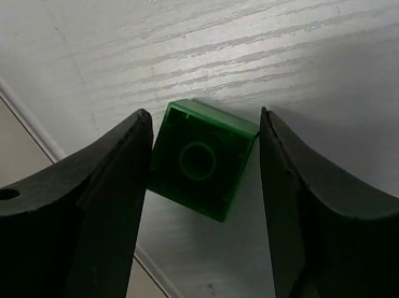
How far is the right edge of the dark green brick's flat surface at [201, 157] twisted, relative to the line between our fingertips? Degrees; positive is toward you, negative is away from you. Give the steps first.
Normal (right, down, forward): (-0.16, 0.12, -0.98)
Line between the fingertips: (1.00, 0.01, -0.06)
Result: 6
